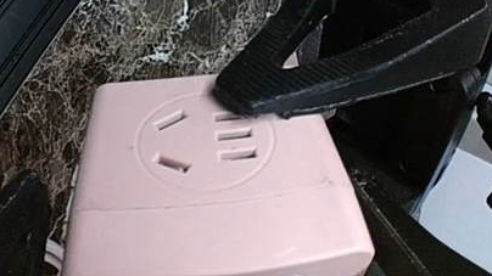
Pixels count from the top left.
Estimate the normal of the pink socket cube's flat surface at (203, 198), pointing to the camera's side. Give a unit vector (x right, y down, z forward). [-0.01, -0.65, -0.76]
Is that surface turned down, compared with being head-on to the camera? No.
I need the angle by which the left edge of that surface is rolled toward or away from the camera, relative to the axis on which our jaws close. Away by 5 degrees.
